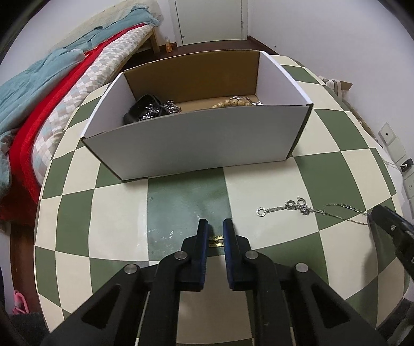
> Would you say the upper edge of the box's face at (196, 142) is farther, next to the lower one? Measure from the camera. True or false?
false
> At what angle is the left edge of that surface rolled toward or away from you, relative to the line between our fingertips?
toward by 6°
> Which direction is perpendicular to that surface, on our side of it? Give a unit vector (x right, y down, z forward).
x=0.08, y=0.86, z=-0.50
